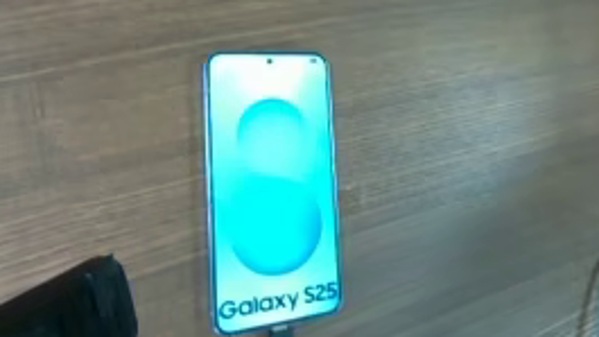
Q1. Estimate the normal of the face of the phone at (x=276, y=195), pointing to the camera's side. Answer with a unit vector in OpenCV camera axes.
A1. [0.34, -0.04, -0.94]

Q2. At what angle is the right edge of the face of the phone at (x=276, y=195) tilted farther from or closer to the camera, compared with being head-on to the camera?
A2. Farther by 18°

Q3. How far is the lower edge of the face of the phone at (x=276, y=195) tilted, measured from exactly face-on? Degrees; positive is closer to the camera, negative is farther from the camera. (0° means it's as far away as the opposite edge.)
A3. 0

